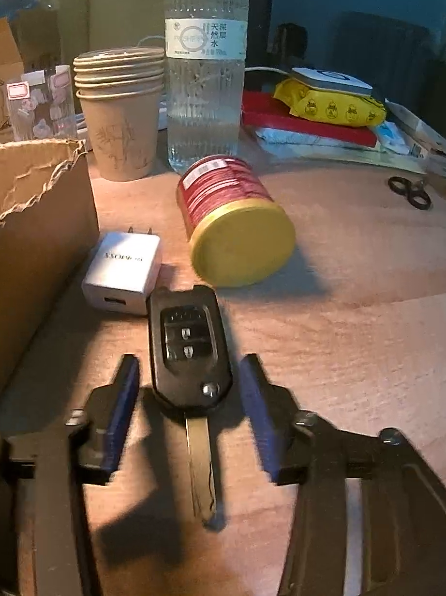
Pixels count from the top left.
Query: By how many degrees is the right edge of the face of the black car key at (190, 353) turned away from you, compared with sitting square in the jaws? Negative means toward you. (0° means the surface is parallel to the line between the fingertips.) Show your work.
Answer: Normal (right, down, forward): (0.07, -0.59, -0.80)
Line between the fingertips: (0.99, 0.00, 0.11)
Result: -1
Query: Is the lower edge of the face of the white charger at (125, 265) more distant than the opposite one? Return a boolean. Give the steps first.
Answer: Normal (right, down, forward): (0.12, -0.59, -0.80)
Result: False
